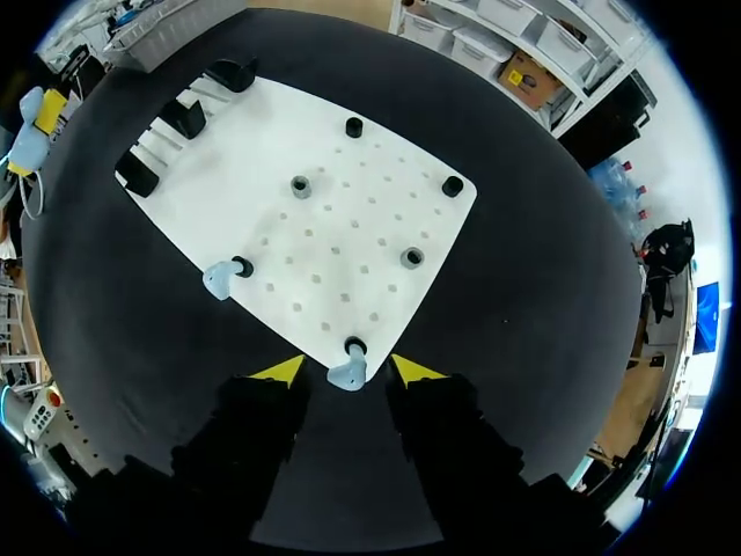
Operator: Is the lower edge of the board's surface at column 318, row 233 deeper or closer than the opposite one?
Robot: Closer
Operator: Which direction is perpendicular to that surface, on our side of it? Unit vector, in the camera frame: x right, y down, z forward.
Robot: x=0.12, y=-0.10, z=-0.99
